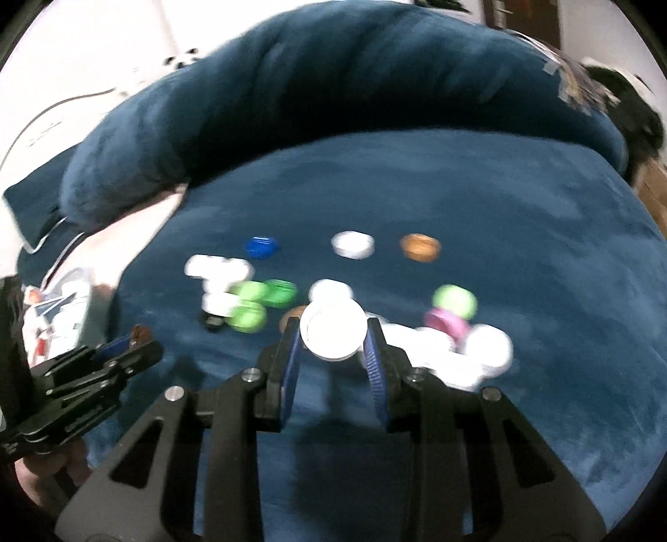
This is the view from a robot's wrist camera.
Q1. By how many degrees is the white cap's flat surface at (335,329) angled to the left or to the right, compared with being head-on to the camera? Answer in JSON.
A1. {"direction": "left", "degrees": 3}

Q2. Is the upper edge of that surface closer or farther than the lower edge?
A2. farther

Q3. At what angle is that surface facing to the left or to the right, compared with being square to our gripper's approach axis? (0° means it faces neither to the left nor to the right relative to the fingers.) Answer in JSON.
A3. {"direction": "left", "degrees": 7}

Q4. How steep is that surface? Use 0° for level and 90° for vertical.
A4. 15 degrees

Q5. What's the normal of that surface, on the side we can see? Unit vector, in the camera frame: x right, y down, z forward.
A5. (-0.06, -0.47, -0.88)

